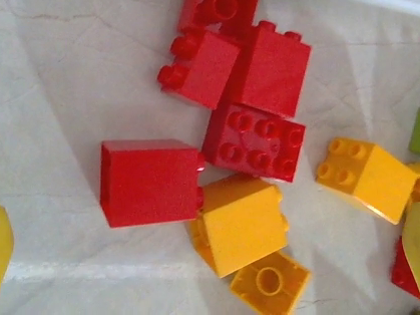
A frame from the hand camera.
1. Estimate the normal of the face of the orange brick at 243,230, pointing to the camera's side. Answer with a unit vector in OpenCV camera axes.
(0.38, 0.16, -0.91)
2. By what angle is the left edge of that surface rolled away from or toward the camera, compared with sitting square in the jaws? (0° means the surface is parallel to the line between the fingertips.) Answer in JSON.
{"direction": "toward", "degrees": 21}
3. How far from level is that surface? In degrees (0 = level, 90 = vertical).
1°
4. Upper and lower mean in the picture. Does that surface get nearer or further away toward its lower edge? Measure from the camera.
further away
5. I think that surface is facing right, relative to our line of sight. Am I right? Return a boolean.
true
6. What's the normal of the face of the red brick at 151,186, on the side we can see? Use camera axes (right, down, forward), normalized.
(0.36, 0.15, -0.92)
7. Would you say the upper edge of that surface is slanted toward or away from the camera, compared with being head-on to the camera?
toward
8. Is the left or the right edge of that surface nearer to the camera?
left
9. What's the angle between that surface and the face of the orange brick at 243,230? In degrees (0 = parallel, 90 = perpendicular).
2°
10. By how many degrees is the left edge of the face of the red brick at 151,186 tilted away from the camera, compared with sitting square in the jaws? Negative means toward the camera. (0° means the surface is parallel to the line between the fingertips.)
-20
